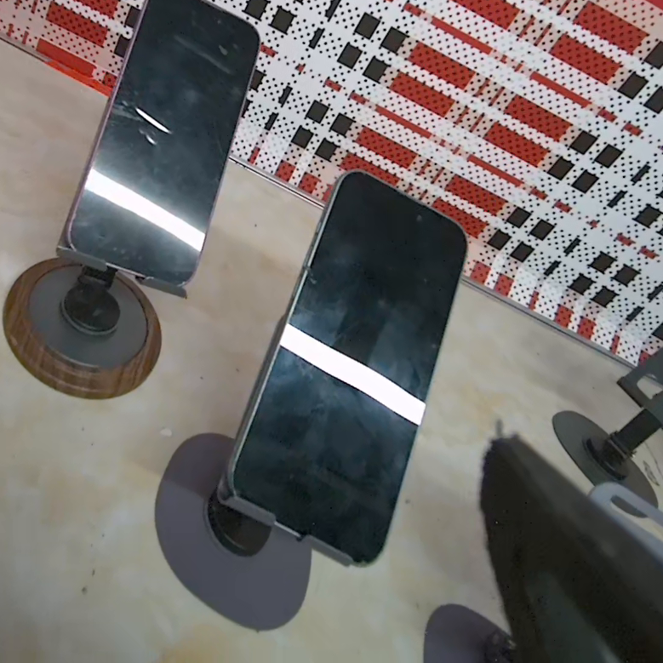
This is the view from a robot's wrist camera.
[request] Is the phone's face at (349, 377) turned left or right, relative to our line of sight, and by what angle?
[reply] right by 23°
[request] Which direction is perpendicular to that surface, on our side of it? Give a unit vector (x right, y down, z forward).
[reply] (0.36, -0.01, -0.93)
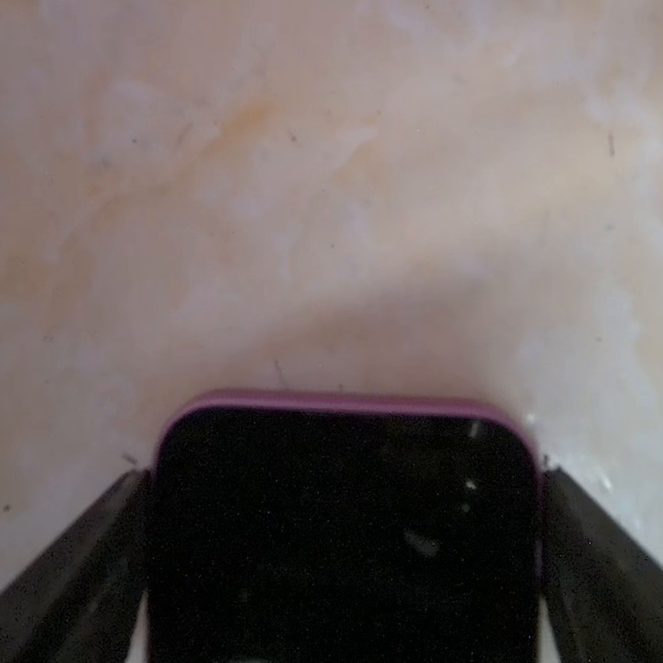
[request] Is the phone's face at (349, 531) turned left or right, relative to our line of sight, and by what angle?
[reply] 0°
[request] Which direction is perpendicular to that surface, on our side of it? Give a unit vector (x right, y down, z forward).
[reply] (-0.04, 0.17, -0.98)
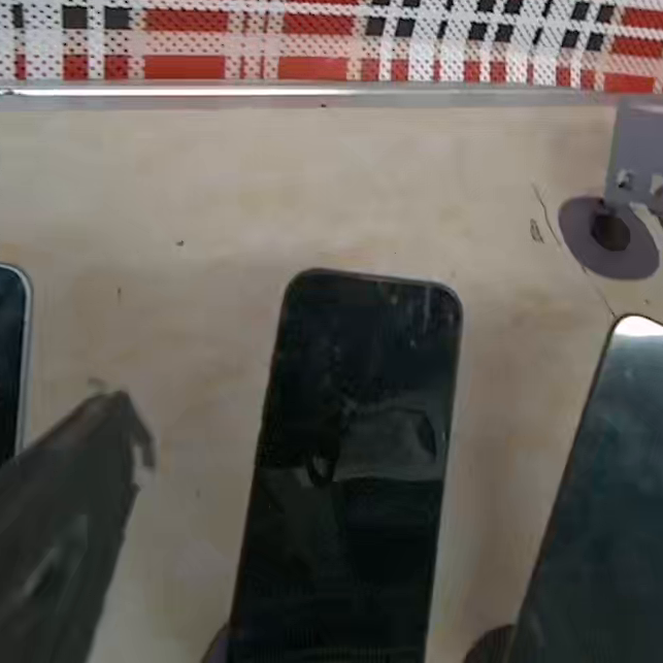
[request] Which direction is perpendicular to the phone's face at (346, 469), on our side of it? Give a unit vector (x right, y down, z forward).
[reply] (0.03, 0.18, -0.98)
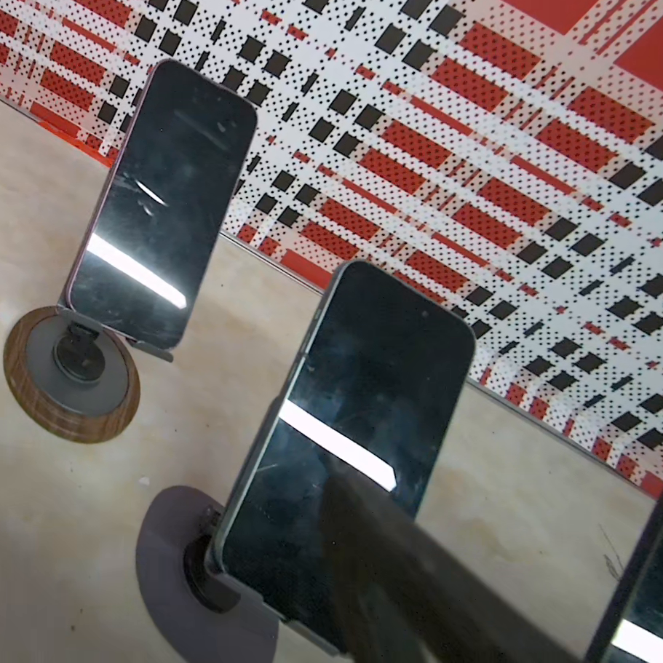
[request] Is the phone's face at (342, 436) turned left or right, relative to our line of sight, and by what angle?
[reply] right by 29°
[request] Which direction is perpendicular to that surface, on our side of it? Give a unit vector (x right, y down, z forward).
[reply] (0.48, -0.04, -0.87)
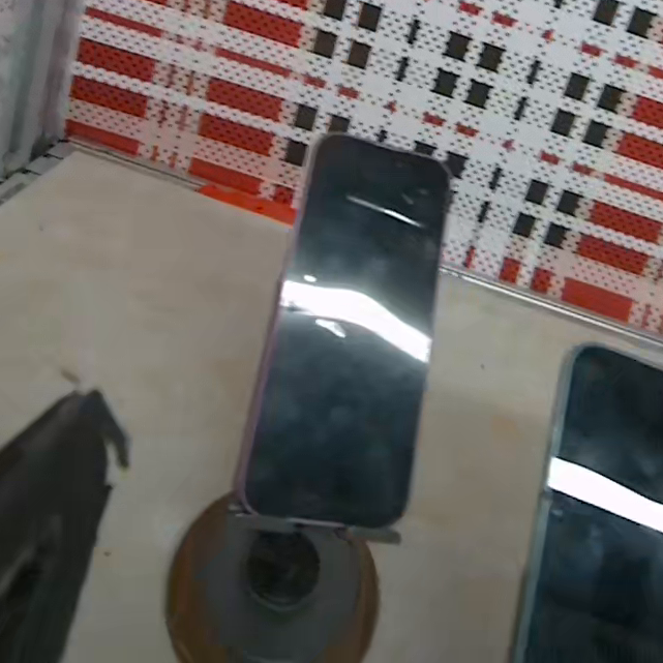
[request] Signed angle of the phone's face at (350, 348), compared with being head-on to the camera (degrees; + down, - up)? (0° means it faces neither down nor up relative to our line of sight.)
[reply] 2
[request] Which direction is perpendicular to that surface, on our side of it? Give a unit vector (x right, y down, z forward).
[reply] (0.20, 0.01, -0.98)
